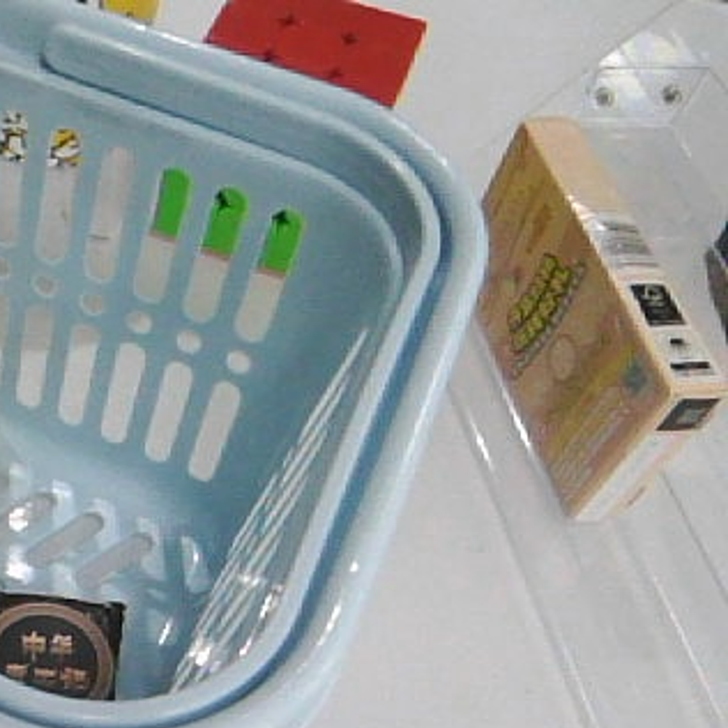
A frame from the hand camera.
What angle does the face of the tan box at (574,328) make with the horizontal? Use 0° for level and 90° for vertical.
89 degrees
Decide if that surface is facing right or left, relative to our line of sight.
left
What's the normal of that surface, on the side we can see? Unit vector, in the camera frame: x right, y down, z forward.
(-0.91, 0.01, -0.42)
